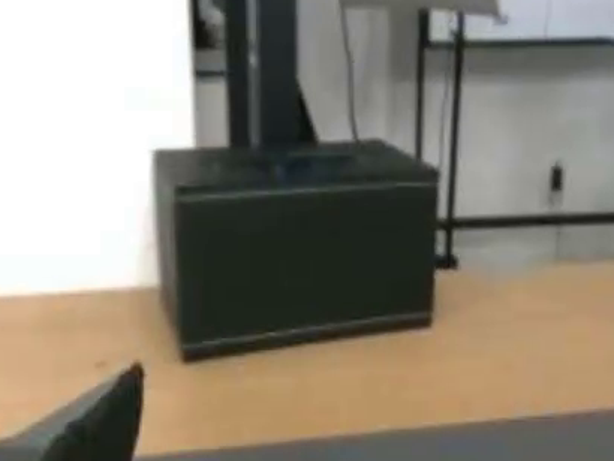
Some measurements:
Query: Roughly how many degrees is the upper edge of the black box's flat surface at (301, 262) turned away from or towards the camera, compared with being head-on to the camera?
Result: towards the camera by 15 degrees
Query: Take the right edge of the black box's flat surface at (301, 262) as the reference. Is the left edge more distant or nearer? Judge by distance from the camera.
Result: nearer
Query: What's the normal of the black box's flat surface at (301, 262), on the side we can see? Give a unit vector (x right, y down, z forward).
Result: (0.31, 0.22, -0.92)
